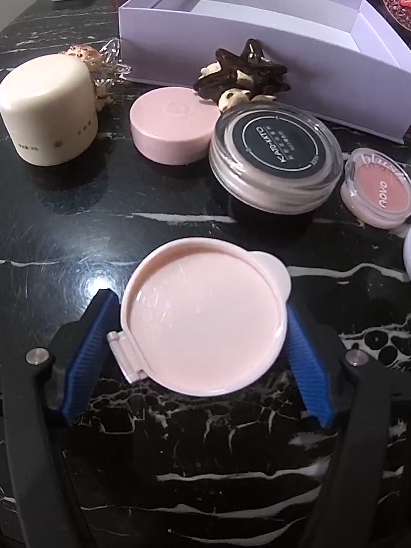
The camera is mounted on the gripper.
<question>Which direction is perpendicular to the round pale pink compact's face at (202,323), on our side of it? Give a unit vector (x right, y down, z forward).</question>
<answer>(0.02, -0.44, -0.90)</answer>
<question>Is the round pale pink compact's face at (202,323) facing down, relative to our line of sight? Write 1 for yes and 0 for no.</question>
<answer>0</answer>
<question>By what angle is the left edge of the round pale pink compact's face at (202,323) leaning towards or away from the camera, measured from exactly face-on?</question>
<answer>1° towards</answer>
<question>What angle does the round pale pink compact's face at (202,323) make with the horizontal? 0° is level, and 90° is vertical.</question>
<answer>5°</answer>
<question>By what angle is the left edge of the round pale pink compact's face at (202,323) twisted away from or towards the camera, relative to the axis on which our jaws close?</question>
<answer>1° away</answer>
